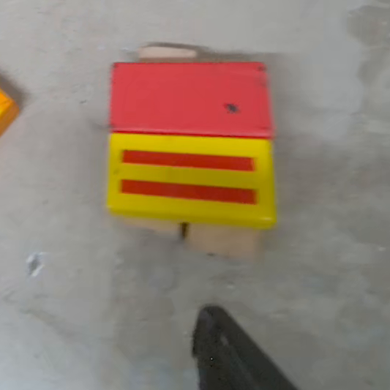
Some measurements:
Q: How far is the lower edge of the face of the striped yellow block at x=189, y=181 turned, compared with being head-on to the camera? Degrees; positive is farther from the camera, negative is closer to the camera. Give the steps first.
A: Normal (right, down, forward): x=0.03, y=-0.21, z=-0.98
Result: -14
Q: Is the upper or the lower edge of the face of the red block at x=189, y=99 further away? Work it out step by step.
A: Normal (right, down, forward): x=0.02, y=-0.24, z=-0.97
Result: the upper edge
